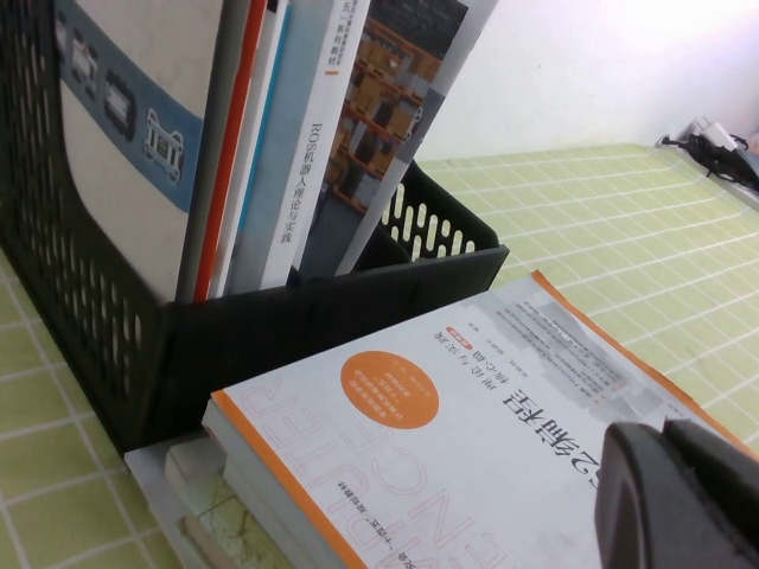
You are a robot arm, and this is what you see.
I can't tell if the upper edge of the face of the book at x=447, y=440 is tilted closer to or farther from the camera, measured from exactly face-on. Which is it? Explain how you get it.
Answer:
Normal (right, down, forward): (0.31, -0.77, -0.55)
Result: farther
